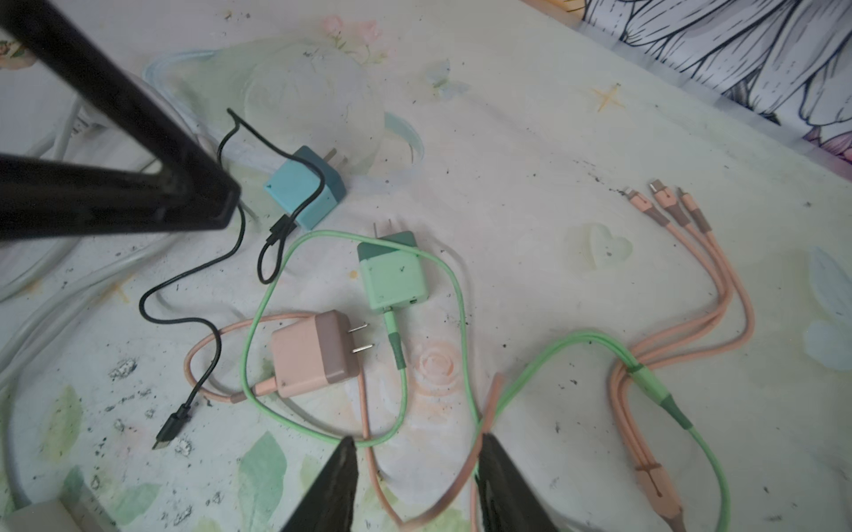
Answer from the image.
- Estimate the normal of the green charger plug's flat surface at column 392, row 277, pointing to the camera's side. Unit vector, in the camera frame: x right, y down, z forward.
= [0.01, -0.30, -0.95]
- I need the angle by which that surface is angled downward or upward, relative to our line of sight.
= 15 degrees up
